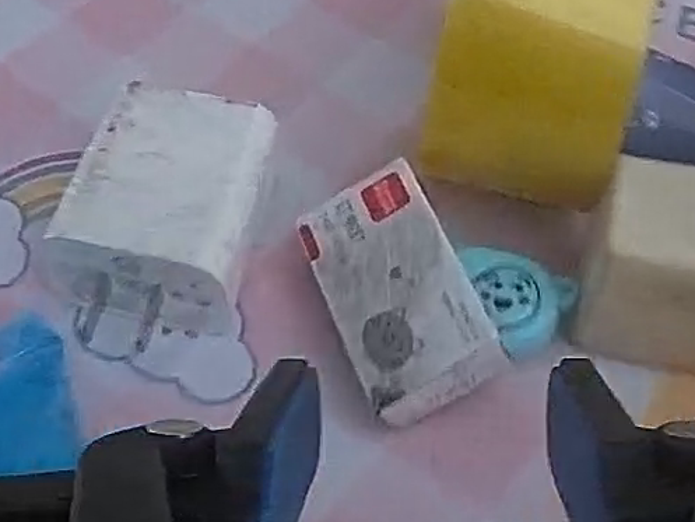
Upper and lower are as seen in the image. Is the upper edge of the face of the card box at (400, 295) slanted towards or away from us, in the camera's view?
away
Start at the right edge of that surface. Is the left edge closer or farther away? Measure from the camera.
farther away
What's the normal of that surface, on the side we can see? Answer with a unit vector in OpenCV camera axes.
(-0.42, -0.39, -0.82)
